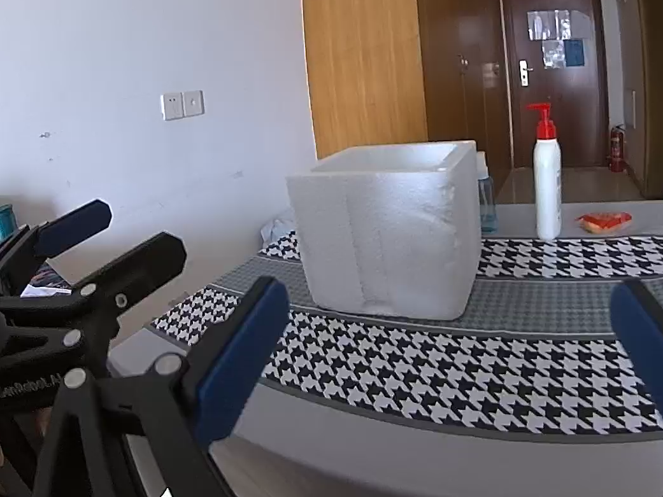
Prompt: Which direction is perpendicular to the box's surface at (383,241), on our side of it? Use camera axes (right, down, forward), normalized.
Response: [-0.45, 0.41, -0.79]

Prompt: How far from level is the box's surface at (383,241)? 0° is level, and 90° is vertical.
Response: 90°

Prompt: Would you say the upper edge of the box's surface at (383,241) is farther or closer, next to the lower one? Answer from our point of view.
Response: closer

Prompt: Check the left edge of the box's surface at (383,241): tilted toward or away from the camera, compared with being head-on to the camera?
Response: away from the camera

